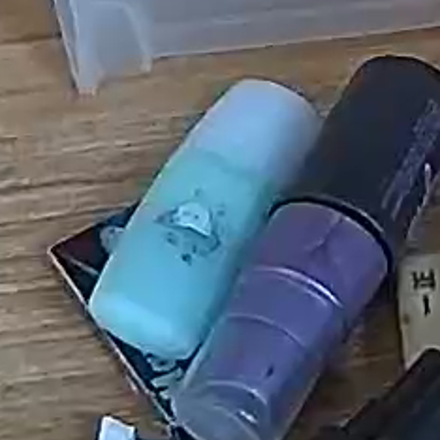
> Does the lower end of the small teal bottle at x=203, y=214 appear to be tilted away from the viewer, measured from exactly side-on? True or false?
false
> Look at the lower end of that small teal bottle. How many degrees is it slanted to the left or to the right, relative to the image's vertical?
31 degrees left
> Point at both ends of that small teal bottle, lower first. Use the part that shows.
x=125, y=344 and x=281, y=84
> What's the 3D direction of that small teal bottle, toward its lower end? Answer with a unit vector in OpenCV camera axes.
[-0.38, 0.66, -0.65]
